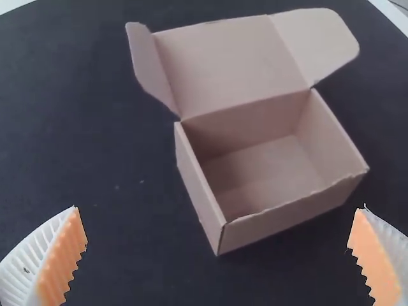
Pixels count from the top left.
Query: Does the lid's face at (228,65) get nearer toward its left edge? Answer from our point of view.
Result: Yes.
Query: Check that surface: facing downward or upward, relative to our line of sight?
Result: Upward.
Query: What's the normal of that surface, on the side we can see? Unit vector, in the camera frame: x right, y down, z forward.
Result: x=0.15, y=-0.36, z=-0.92
